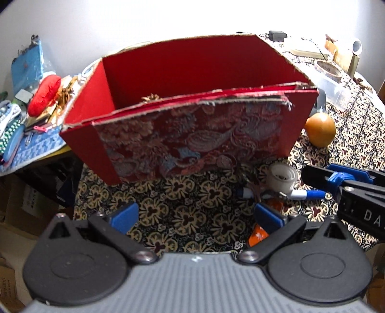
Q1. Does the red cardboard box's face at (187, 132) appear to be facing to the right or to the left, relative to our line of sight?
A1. Right

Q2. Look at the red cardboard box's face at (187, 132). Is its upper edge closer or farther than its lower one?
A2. Closer

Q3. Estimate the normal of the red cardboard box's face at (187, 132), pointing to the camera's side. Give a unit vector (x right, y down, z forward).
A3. (0.12, 0.82, -0.56)

